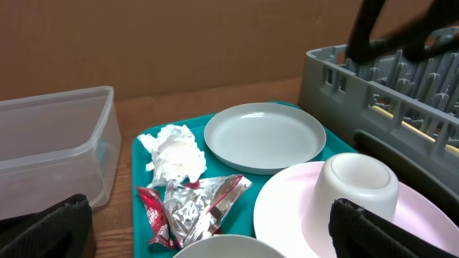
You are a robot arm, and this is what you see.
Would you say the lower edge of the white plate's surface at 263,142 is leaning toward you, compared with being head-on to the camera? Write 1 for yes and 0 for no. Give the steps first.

Normal (right, down, forward): [-0.05, -0.83, -0.56]
Result: 1

